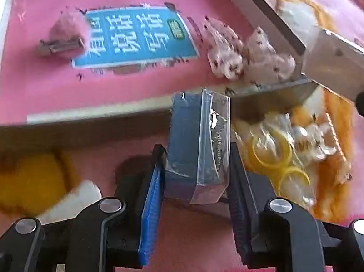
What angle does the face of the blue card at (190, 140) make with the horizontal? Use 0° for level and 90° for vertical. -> 18°
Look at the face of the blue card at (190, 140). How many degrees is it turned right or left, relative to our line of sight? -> Left by 3°
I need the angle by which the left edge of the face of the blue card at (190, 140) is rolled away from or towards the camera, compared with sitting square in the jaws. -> Away from the camera by 3°
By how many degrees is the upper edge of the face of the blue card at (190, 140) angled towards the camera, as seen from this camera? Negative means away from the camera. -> -26
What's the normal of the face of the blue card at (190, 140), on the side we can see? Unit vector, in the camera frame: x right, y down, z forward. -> (-0.08, -0.46, -0.89)
